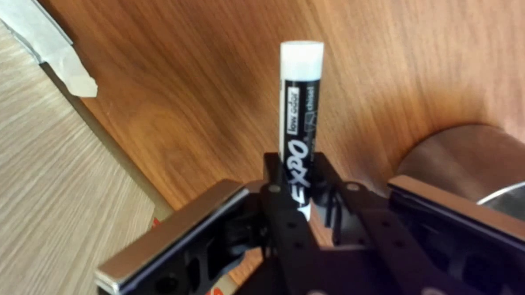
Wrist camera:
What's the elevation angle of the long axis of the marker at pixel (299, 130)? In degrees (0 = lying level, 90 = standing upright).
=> 6 degrees
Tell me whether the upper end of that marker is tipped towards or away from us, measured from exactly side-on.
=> Towards us
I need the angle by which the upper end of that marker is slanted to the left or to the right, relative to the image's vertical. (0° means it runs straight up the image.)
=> To the right by 1 degree
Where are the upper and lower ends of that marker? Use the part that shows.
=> (300, 41) and (297, 219)
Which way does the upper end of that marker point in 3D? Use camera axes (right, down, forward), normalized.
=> x=-0.03, y=-0.89, z=-0.45
